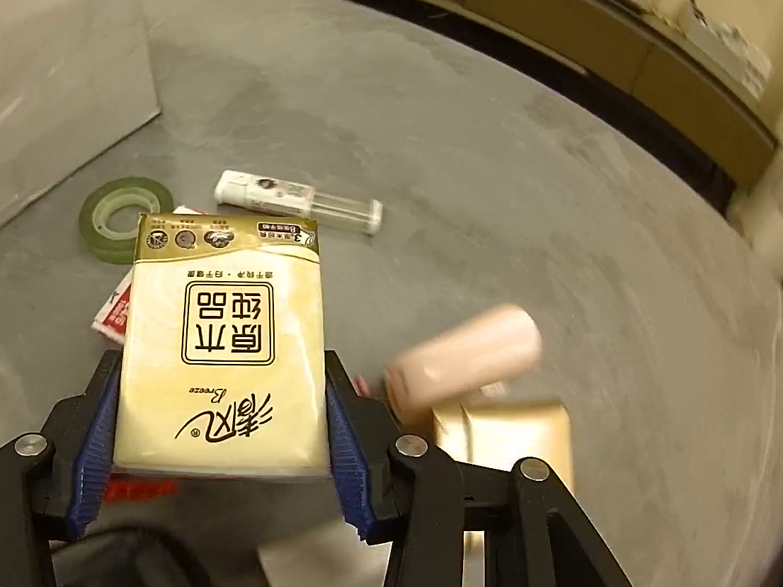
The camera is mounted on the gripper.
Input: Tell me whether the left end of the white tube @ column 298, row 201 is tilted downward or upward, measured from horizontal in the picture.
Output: up
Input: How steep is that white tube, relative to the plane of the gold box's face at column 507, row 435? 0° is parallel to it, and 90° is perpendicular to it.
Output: 4°
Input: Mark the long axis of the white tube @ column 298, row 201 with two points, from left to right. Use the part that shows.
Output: column 215, row 183 and column 381, row 220
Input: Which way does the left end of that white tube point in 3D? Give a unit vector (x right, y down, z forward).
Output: [-0.94, -0.22, -0.25]
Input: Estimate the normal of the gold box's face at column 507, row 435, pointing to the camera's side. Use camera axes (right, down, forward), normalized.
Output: [0.27, -0.50, -0.82]
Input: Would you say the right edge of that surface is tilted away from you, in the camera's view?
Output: yep
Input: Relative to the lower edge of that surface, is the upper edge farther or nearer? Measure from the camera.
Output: farther
